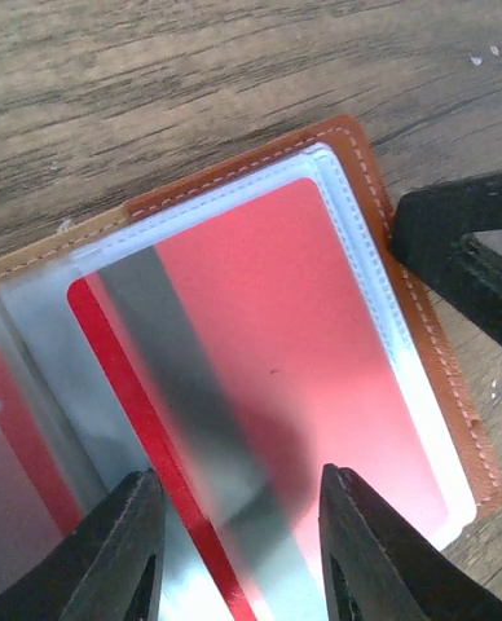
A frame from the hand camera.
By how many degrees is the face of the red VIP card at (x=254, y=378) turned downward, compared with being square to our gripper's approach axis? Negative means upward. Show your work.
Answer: Normal (right, down, forward): x=0.42, y=0.00, z=-0.91
Fingers: x=-0.02, y=-0.41, z=0.91
Result: -24
